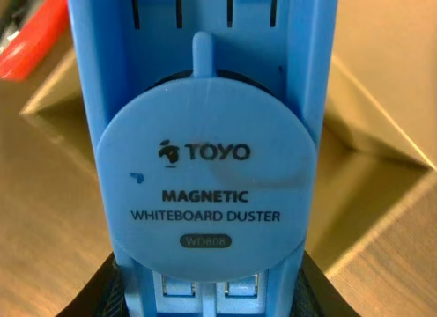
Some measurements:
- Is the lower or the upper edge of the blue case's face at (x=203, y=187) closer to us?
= Upper.
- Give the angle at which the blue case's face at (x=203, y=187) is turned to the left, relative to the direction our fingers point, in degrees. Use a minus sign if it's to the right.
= 1
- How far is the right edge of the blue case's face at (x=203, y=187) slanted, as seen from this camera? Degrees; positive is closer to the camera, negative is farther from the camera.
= 3
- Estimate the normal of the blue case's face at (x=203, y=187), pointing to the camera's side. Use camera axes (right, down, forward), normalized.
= x=0.00, y=0.32, z=-0.95
